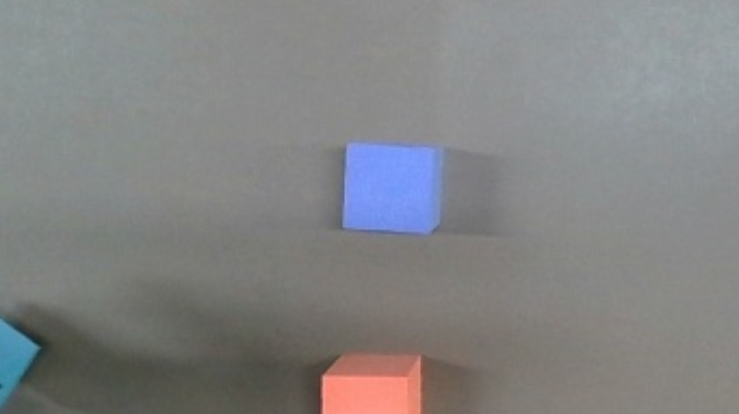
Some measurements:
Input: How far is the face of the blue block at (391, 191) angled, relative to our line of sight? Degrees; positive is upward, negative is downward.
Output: -4
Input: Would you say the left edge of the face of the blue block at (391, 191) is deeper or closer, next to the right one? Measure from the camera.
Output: Deeper.
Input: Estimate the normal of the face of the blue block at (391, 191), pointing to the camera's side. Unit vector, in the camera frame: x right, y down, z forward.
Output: [-0.23, 0.09, -0.97]
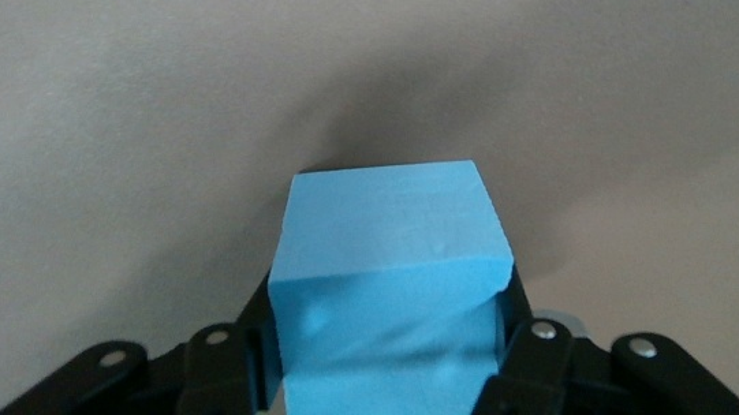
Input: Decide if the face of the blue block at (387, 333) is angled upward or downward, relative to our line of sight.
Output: Down.
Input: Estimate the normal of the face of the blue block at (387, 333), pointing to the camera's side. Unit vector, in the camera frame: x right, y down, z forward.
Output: [0.01, 0.34, -0.94]
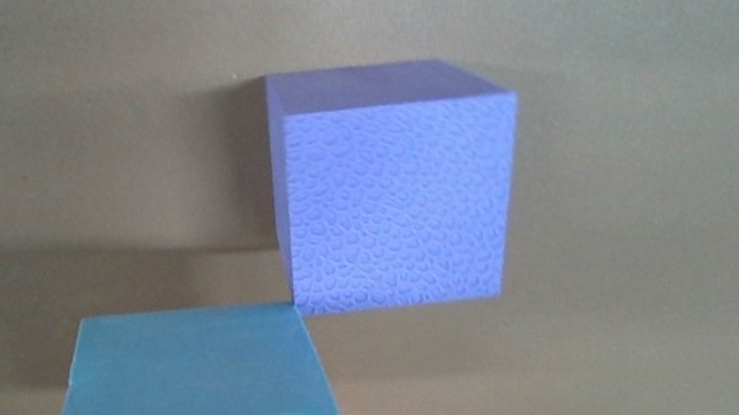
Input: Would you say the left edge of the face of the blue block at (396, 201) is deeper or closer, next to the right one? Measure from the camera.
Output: Closer.
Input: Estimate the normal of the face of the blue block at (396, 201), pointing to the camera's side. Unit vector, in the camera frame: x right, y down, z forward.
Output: [0.21, 0.35, -0.91]
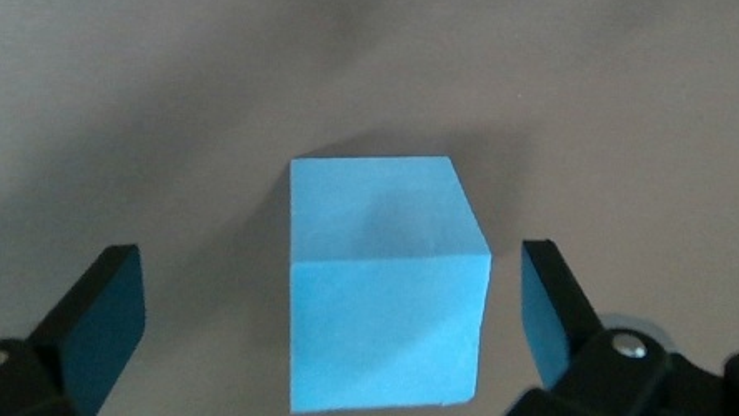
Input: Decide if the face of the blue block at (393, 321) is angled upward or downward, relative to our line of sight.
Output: Down.
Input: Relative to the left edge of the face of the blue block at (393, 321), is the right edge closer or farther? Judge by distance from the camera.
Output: Farther.
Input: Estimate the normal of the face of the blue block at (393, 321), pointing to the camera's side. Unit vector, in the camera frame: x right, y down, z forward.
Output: [0.10, 0.51, -0.85]
